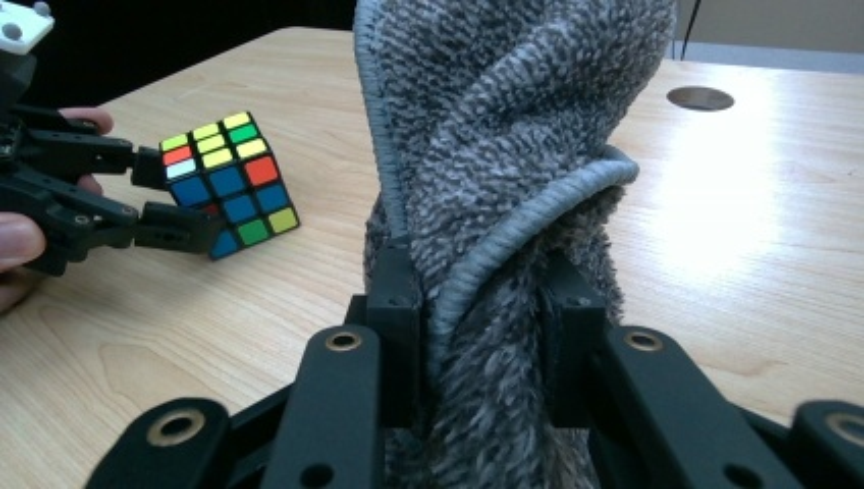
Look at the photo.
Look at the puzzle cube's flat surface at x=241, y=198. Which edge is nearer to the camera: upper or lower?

The upper edge.

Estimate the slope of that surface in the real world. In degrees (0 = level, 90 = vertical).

89 degrees.

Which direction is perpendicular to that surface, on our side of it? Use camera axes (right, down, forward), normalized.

(0.50, 0.53, -0.68)

